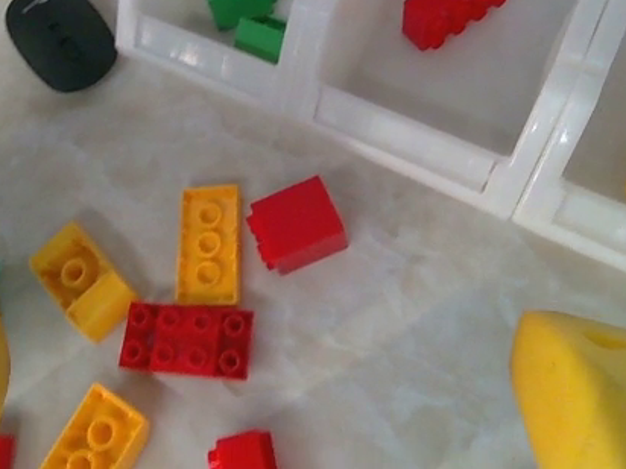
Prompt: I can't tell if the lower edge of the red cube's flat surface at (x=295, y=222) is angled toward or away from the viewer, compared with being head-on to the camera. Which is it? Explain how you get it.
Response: Normal (right, down, forward): x=-0.10, y=-0.30, z=-0.95
Result: toward

